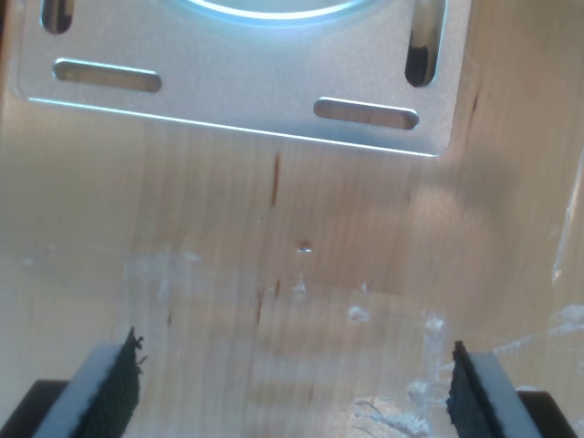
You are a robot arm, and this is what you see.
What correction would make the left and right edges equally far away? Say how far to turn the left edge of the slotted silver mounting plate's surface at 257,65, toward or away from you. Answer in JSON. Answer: {"turn": "toward", "degrees": 3}
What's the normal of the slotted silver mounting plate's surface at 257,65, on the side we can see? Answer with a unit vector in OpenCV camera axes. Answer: x=0.00, y=0.15, z=-0.99
